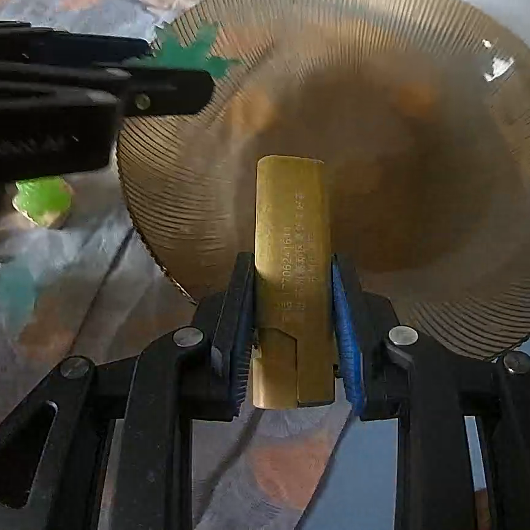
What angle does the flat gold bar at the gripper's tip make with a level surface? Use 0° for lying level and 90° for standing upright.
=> 3 degrees.
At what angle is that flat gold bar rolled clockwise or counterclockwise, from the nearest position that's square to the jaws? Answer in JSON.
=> {"direction": "CCW", "degrees": 2}
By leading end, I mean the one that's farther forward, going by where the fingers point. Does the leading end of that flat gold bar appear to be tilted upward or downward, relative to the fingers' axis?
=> Up.
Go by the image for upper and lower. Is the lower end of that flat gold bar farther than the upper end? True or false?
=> False.
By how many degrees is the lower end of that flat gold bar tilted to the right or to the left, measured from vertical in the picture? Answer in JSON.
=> {"direction": "right", "degrees": 1}
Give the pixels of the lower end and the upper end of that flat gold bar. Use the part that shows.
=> (294,409) and (289,155)
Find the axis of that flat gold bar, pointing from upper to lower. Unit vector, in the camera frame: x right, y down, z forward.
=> (0.00, 0.97, -0.25)
